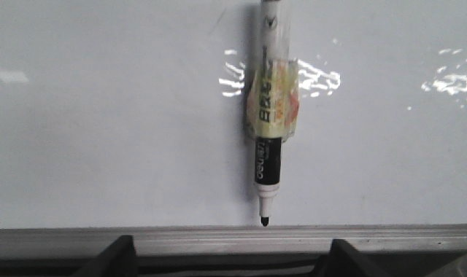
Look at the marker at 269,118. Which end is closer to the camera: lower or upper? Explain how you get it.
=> Ends: upper 275,0; lower 264,226
Axis, lower to upper (right, down, forward): [0.01, -0.96, -0.30]
Result: Upper.
